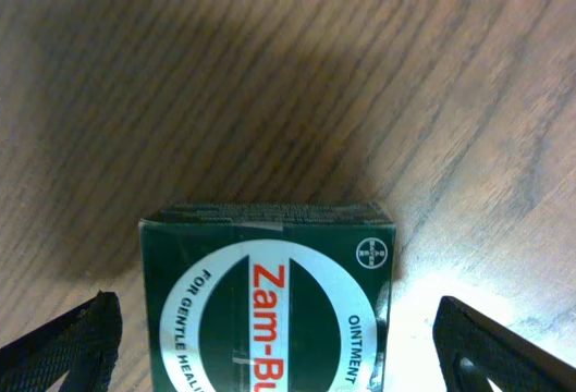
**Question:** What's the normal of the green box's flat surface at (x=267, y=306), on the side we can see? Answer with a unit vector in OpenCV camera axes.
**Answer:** x=-0.01, y=0.14, z=-0.99

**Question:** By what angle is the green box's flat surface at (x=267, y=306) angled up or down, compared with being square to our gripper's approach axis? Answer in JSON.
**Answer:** {"direction": "up", "degrees": 17}

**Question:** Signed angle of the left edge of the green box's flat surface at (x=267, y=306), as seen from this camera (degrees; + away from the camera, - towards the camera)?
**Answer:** 4

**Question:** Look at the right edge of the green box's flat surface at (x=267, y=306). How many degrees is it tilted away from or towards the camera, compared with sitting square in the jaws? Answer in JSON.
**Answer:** {"direction": "towards", "degrees": 2}

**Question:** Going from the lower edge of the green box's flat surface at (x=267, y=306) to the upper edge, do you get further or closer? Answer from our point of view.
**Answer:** Closer.

